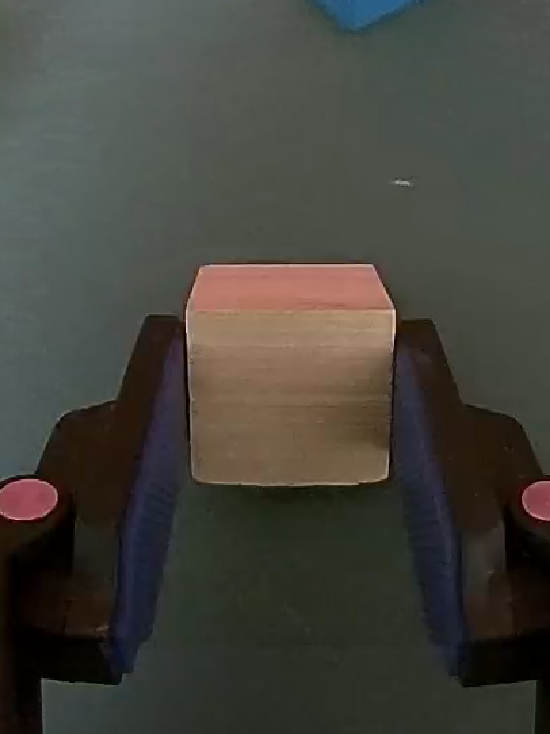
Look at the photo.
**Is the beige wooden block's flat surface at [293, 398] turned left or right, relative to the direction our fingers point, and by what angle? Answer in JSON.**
{"direction": "left", "degrees": 1}

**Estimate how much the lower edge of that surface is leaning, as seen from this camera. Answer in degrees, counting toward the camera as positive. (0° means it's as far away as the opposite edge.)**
-29

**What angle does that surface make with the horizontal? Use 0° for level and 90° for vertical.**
53 degrees

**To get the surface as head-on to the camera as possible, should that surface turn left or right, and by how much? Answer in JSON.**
{"turn": "none", "degrees": 0}

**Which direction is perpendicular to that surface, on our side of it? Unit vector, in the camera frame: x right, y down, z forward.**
[-0.02, 0.46, -0.89]

